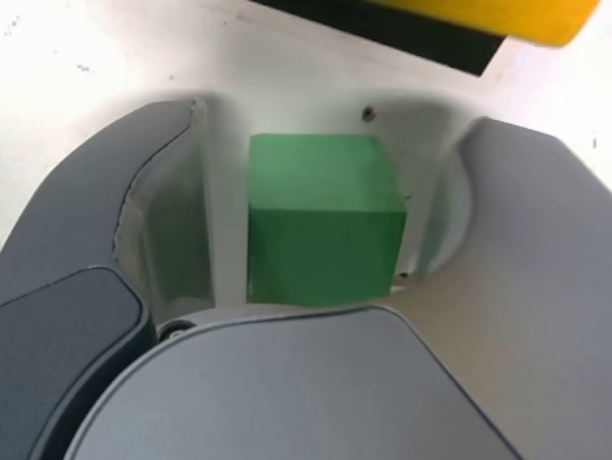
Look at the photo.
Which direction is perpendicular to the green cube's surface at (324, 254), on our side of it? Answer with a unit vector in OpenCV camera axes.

(0.08, 0.54, -0.83)

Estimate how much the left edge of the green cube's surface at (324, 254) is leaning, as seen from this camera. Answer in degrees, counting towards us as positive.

8

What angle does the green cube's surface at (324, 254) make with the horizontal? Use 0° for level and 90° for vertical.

6°.

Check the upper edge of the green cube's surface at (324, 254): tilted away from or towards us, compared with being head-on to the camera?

Towards.

